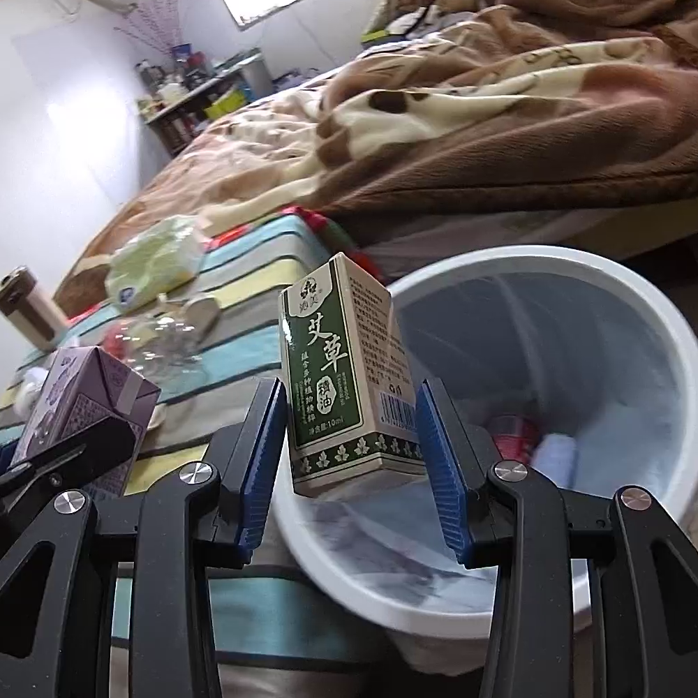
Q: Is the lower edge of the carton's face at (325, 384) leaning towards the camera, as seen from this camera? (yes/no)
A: Yes
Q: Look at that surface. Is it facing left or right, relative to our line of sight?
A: Left
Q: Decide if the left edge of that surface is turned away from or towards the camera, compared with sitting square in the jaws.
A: Away from the camera
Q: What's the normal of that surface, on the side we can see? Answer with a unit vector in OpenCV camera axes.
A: x=-0.57, y=-0.37, z=-0.73
